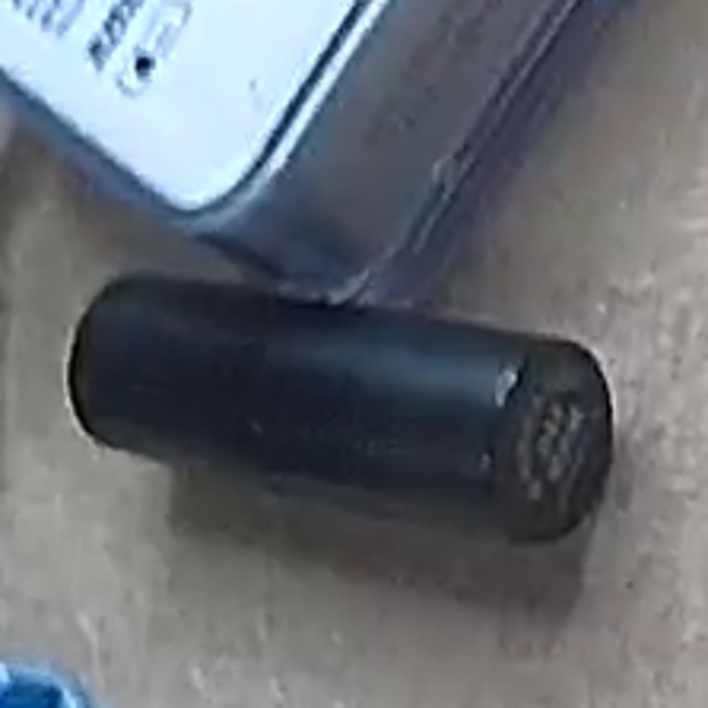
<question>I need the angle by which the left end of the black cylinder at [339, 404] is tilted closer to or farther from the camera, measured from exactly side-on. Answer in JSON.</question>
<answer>{"direction": "farther", "degrees": 40}</answer>
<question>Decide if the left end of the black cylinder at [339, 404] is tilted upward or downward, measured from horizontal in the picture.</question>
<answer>Up</answer>
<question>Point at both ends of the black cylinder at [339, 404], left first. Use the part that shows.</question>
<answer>[71, 345] and [610, 461]</answer>
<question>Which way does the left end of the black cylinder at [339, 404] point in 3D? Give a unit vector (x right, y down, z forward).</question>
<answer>(-0.76, -0.15, 0.63)</answer>
